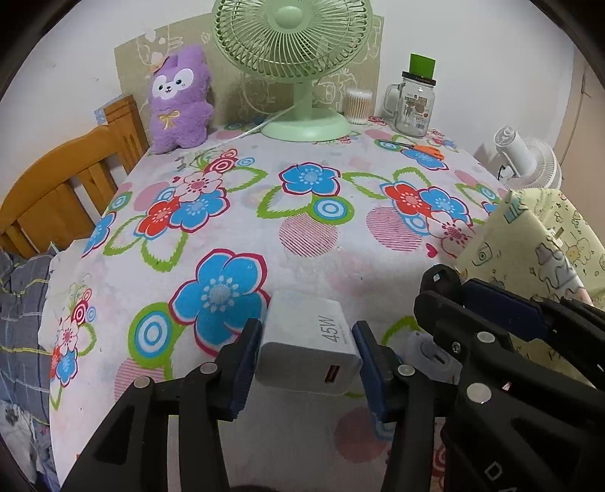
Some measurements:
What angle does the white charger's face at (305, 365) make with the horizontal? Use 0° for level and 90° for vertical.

52°

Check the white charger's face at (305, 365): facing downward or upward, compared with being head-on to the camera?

downward

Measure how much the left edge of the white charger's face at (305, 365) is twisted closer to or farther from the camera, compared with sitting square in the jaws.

closer to the camera by 1°

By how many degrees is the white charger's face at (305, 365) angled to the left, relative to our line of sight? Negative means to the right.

-2

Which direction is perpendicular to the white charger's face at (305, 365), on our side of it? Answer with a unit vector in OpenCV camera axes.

x=0.02, y=0.17, z=-0.99

